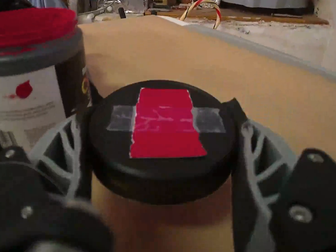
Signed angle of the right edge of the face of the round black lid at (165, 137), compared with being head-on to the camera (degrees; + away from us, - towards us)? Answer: 3
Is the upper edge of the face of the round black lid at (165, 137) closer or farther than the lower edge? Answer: Farther
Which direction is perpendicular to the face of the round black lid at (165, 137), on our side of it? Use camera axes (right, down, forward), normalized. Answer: [0.05, -0.70, -0.71]
